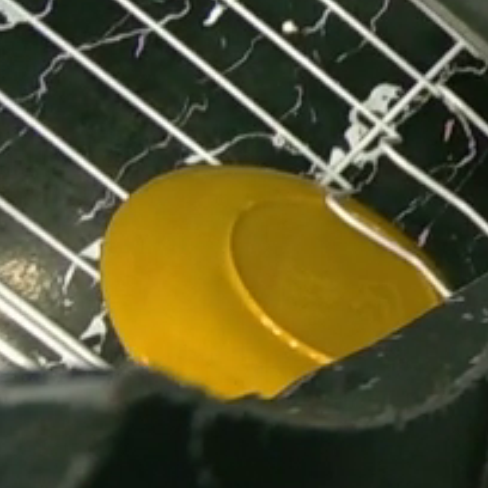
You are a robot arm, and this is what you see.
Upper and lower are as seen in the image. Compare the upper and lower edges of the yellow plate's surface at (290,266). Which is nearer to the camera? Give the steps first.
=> Normal (right, down, forward): x=0.43, y=-0.61, z=-0.66
Result: The lower edge
